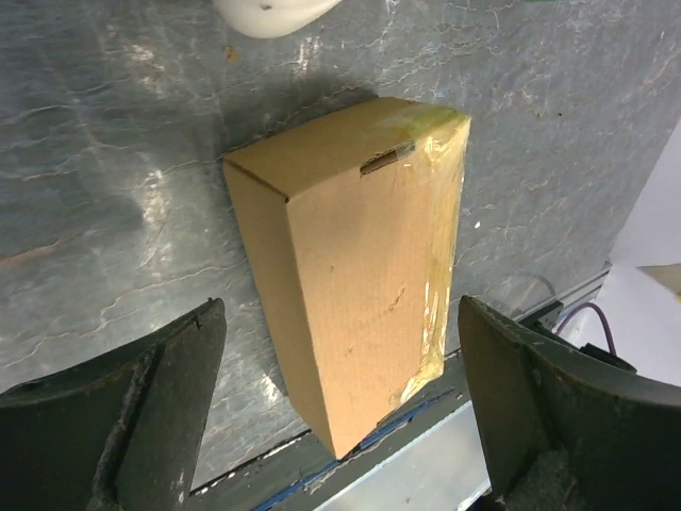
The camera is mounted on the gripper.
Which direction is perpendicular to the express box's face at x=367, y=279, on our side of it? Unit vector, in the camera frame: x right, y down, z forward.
x=0.61, y=0.45, z=-0.65
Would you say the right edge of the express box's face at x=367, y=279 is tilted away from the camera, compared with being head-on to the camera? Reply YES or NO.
YES
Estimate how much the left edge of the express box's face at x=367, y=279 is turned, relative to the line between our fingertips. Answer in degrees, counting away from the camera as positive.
-38
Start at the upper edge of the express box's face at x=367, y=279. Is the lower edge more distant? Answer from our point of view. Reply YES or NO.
YES
